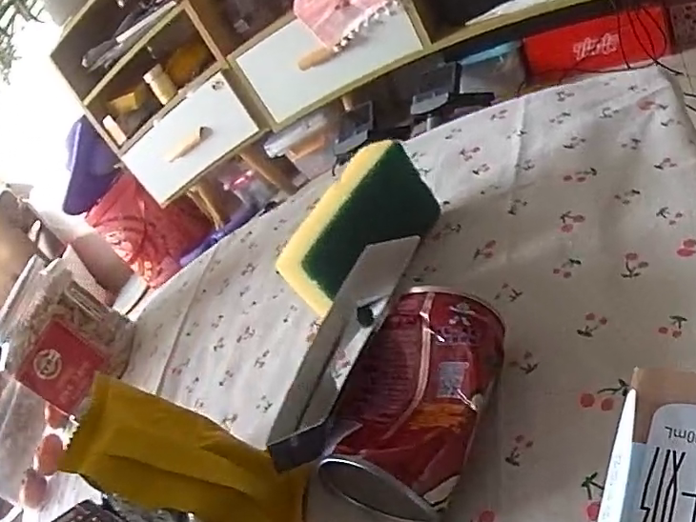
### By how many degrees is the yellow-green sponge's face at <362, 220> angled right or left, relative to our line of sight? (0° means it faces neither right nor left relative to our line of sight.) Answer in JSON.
{"direction": "right", "degrees": 40}

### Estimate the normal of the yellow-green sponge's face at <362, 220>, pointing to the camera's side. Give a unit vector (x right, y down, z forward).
[0.63, 0.02, -0.78]

